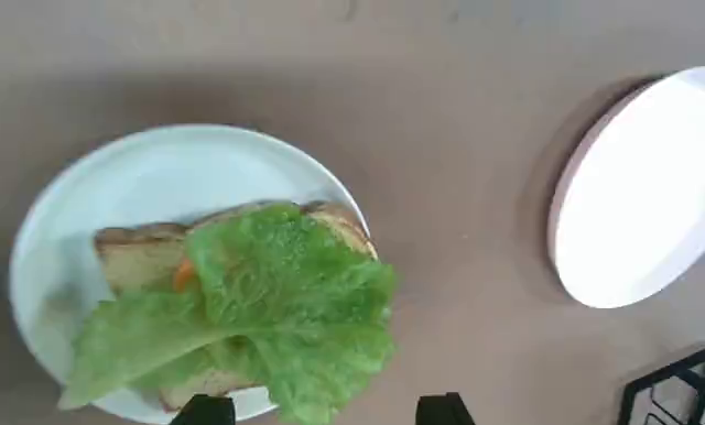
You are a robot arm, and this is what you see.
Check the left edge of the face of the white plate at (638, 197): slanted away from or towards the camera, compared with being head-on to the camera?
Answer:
Towards the camera
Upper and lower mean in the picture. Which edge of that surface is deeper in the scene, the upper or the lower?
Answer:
The lower edge
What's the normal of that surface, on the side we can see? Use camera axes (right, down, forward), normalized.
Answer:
(0.32, 0.30, -0.90)
